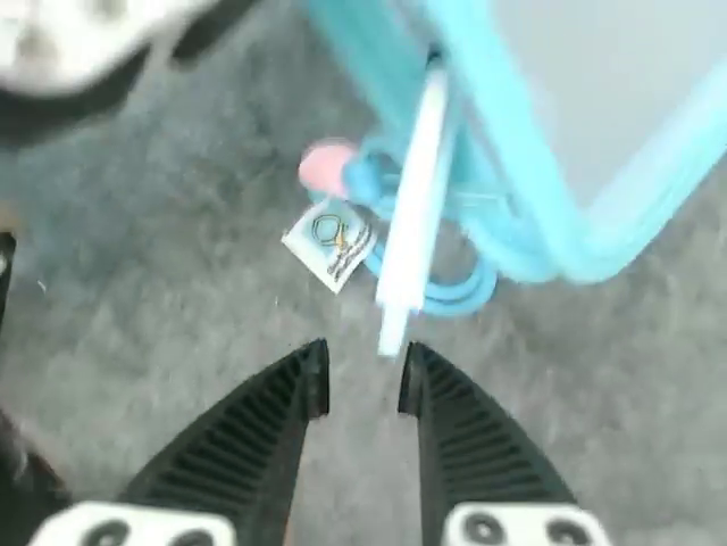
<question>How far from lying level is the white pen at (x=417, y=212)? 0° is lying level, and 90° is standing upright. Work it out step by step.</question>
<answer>Ends: lower (x=392, y=356); upper (x=445, y=56)
Axis, upper to lower (right, down, forward): x=-0.17, y=0.98, z=0.09
Up: x=0.04, y=0.20, z=-0.98
Result: 5 degrees.</answer>
